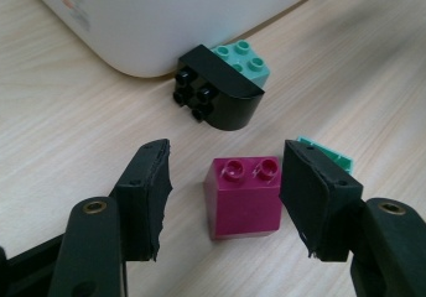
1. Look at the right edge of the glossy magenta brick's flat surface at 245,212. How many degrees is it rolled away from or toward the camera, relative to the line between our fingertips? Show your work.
Normal (right, down, forward): x=0.21, y=0.30, z=-0.93
Line between the fingertips: x=1.00, y=0.00, z=0.03
Result: 11 degrees away from the camera
